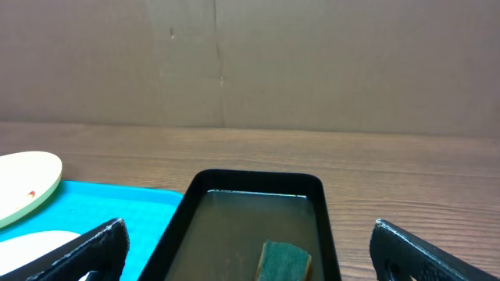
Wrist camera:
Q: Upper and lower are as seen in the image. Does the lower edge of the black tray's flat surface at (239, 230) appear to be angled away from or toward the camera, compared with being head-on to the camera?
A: toward
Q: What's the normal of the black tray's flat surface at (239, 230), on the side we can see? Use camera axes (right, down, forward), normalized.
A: x=-0.02, y=-0.89, z=-0.45
